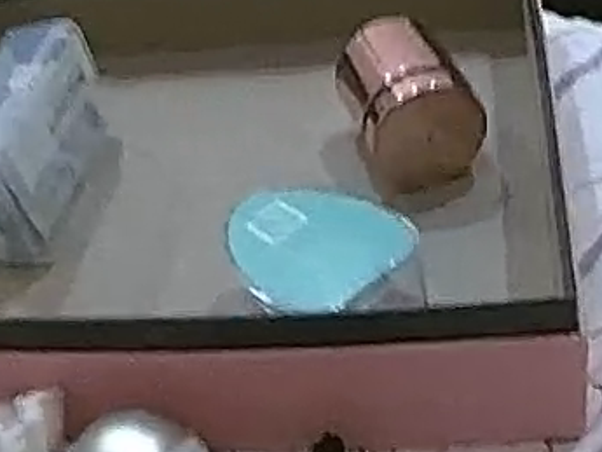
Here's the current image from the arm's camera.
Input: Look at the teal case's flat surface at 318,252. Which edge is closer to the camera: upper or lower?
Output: Lower.
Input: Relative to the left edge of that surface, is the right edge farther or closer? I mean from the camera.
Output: Closer.
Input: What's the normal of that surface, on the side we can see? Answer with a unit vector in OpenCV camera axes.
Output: [-0.21, -0.75, -0.63]
